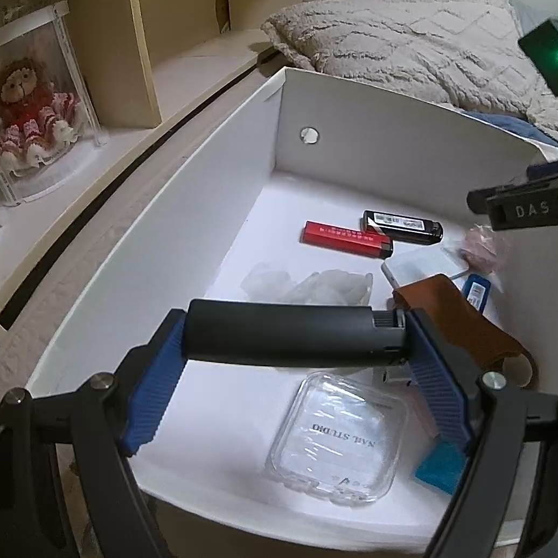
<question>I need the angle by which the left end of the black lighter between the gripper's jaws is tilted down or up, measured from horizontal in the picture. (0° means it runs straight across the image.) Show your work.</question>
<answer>Ends: left [183, 329]; right [410, 338]
Result: Up by 2 deg</answer>
